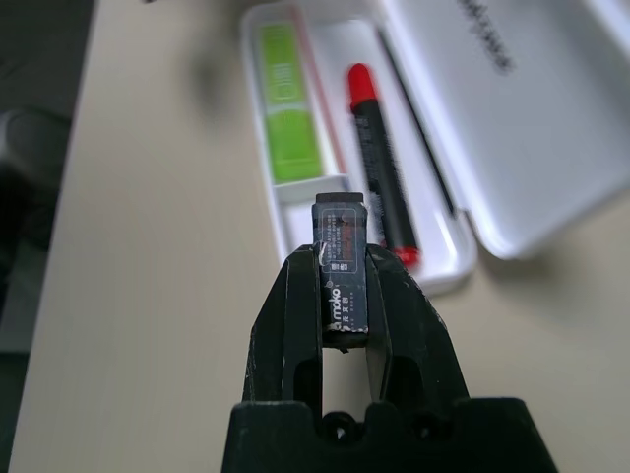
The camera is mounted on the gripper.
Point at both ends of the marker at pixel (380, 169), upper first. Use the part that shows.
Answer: (354, 64) and (403, 268)
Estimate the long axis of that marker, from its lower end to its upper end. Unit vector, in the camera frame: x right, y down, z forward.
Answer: x=-0.13, y=-0.91, z=0.40
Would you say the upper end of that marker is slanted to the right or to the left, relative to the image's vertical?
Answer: to the left
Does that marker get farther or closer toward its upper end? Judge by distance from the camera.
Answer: farther
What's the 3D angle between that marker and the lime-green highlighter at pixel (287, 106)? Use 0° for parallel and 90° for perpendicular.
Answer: 1 deg
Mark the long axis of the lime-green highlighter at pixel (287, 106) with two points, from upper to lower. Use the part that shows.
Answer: (275, 23) and (297, 180)
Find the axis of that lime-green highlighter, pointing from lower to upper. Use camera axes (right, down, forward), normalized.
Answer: x=-0.14, y=-0.91, z=0.38
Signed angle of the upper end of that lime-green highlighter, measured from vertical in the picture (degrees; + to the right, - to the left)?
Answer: -8
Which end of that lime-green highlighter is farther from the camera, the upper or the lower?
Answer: the upper end
